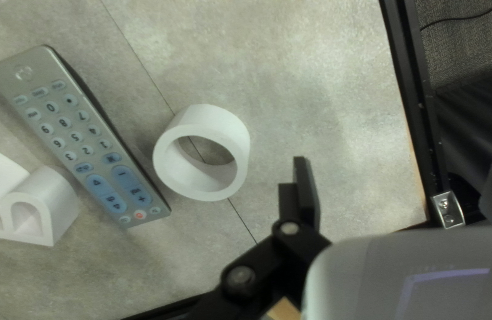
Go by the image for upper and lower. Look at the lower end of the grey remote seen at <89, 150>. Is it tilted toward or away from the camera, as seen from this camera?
away from the camera
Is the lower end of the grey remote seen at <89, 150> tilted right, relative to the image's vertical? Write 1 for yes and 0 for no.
1
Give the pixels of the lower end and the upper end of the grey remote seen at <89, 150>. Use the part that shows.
<153, 227> and <11, 56>
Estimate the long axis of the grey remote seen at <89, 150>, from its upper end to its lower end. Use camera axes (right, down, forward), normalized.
(0.39, 0.78, 0.49)
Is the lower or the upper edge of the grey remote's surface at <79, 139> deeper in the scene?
the lower edge
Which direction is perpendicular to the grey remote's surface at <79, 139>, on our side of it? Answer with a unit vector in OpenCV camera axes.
(-0.01, 0.54, -0.84)
